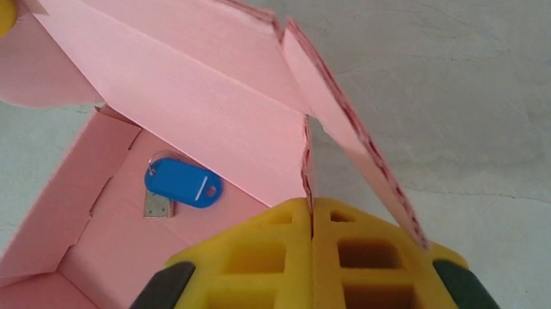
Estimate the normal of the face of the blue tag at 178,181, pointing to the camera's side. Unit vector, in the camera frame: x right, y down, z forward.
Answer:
[-0.18, -0.19, -0.97]
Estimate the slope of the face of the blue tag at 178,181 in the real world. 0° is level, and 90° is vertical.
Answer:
8°.
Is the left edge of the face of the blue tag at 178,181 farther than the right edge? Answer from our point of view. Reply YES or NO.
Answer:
YES
